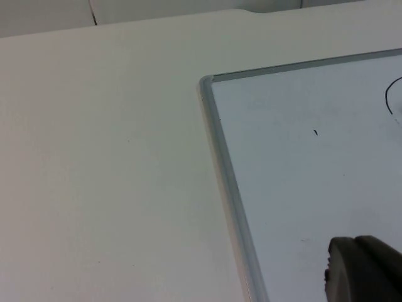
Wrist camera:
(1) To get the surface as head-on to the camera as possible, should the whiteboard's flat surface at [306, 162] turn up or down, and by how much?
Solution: turn it 40° down
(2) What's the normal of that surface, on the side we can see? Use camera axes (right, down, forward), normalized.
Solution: x=-0.05, y=-0.66, z=-0.75
